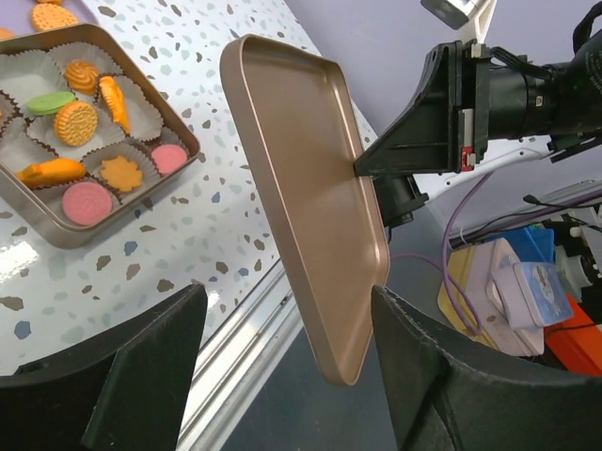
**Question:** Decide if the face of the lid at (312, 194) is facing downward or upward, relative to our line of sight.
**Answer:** Up

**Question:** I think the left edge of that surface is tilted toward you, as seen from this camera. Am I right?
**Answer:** Yes

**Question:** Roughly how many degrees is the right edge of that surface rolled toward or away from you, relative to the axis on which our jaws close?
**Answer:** 62° away

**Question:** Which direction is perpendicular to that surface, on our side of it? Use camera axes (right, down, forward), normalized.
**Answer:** x=0.89, y=-0.22, z=-0.41

